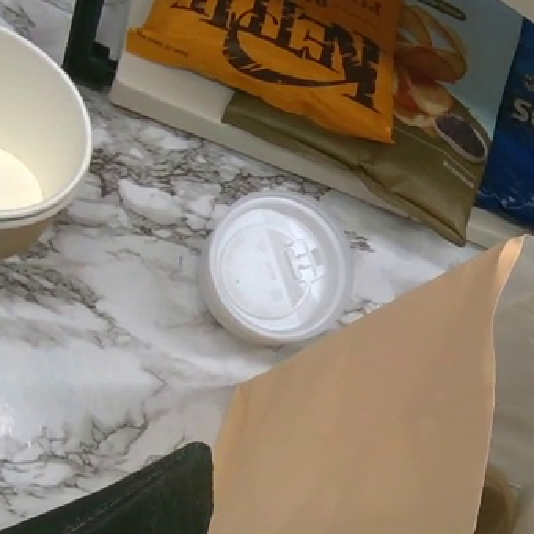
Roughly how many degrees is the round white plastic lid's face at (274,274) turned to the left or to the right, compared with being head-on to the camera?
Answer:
19° right
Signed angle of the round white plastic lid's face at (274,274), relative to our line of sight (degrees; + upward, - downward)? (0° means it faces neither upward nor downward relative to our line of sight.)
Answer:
9
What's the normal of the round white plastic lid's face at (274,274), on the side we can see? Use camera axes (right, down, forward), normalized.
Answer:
x=0.32, y=-0.15, z=-0.94
